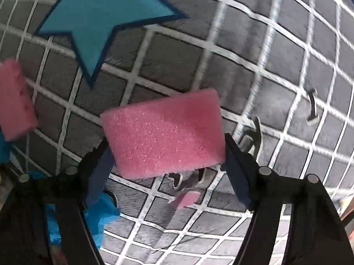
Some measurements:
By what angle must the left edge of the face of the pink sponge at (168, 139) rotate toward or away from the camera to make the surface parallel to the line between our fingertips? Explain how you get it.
Normal (right, down, forward): x=0.03, y=0.29, z=-0.96
Line between the fingertips: x=1.00, y=0.00, z=0.05
Result: turn it 1 deg toward the camera
